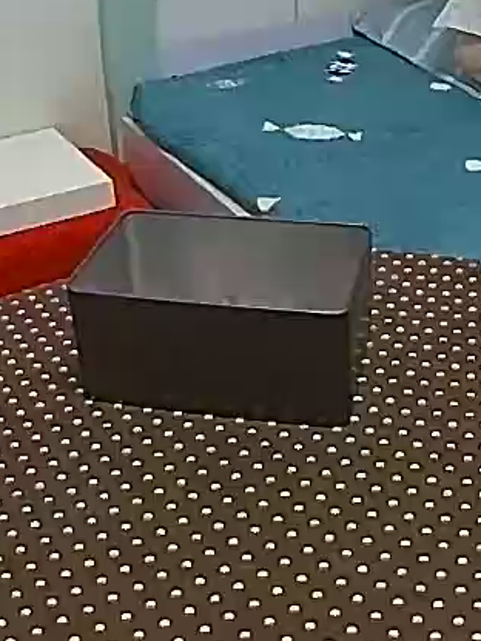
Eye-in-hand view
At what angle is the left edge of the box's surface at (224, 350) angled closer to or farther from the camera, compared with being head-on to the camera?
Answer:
Farther from the camera by 18°.
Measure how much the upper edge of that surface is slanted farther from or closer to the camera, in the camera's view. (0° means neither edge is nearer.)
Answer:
Closer to the camera by 36°.
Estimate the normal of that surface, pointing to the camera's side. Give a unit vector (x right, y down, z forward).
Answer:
x=-0.24, y=0.54, z=-0.81
